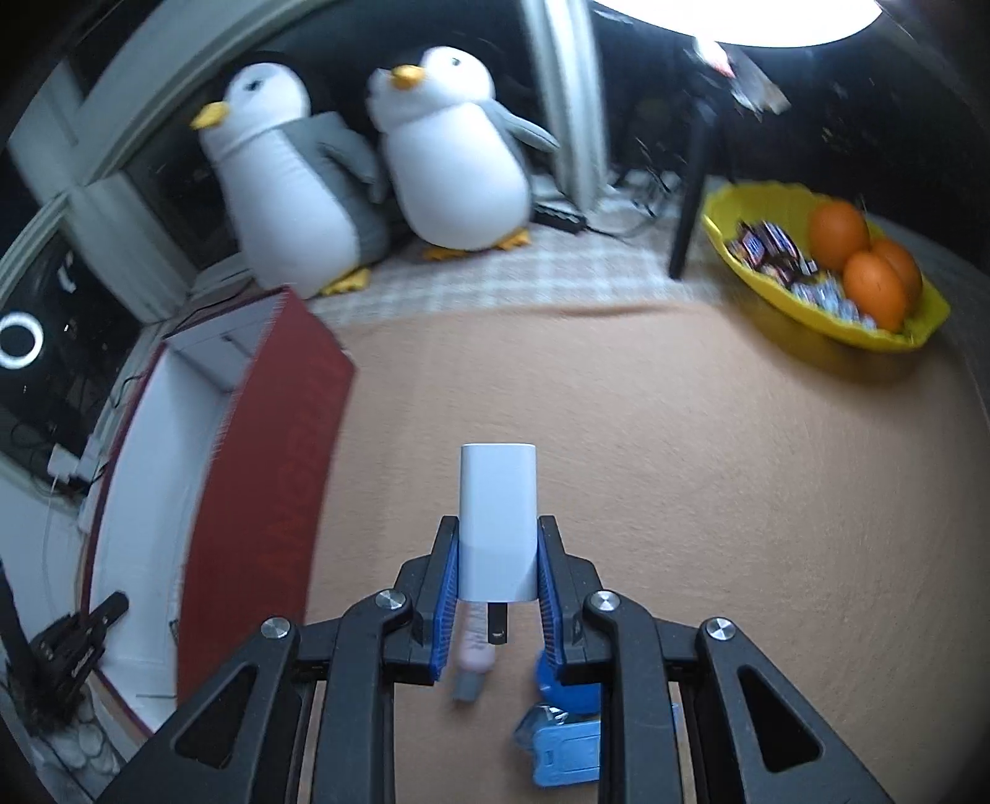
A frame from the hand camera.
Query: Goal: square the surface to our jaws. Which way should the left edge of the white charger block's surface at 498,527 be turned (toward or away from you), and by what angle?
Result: Turn it toward me by 3 degrees
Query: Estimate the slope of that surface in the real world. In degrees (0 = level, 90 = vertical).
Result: 14 degrees
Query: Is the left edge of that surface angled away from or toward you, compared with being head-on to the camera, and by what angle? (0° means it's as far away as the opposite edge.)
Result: Away by 2 degrees
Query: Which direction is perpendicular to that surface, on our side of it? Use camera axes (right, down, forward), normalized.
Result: [-0.05, -0.36, -0.93]
